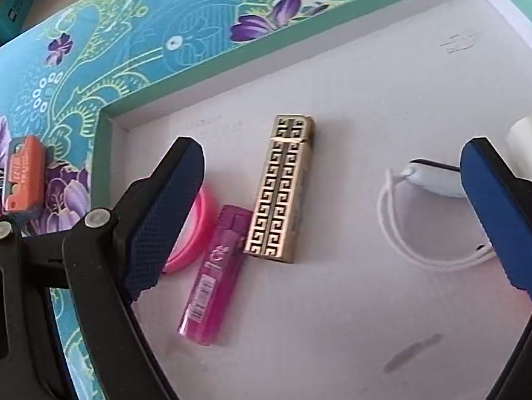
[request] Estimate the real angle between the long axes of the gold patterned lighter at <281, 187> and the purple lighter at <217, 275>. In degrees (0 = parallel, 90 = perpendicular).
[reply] 7 degrees
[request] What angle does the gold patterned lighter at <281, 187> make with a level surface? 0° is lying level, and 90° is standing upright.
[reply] 1 degree
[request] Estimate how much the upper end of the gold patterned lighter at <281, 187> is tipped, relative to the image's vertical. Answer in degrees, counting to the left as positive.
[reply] -11
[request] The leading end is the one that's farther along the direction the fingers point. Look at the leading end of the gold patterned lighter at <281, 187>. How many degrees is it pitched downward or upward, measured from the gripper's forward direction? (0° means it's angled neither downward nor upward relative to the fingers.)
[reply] 36 degrees up
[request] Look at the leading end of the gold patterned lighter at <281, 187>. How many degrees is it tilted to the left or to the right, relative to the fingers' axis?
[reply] 9 degrees right
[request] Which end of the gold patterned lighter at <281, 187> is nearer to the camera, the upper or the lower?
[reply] Lower
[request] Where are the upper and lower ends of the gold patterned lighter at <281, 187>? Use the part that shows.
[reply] <296, 113> and <268, 260>
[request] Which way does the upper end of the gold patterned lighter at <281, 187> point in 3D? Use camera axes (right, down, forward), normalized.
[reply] (0.20, -0.95, 0.23)
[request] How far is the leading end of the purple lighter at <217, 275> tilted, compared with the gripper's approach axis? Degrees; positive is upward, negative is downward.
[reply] 38
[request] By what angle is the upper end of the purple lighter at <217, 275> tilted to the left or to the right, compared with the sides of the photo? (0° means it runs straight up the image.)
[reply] 18 degrees right
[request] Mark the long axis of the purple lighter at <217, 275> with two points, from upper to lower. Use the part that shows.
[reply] <239, 206> and <195, 343>
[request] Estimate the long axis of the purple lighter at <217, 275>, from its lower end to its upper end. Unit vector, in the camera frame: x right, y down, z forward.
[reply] (0.30, -0.94, 0.17)
